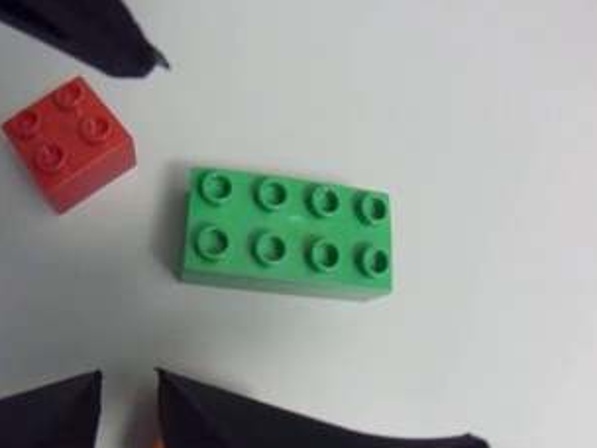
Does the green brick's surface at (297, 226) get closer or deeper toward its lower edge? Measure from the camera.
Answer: Closer
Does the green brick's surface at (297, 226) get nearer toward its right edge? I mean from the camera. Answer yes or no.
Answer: No
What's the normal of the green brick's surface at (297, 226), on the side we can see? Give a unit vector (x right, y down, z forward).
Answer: (0.28, -0.31, -0.91)
